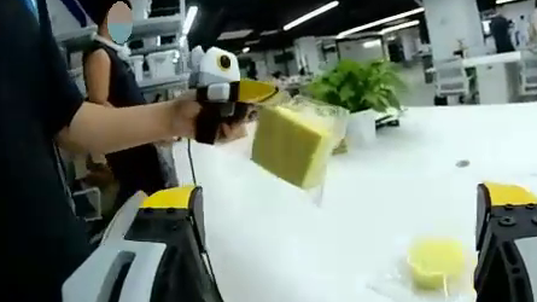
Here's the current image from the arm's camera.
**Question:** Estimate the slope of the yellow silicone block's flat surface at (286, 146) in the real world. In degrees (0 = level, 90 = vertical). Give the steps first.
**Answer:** Normal (right, down, forward): (-0.70, 0.10, -0.70)
Up: (-0.24, -0.93, -0.27)
Result: 74 degrees

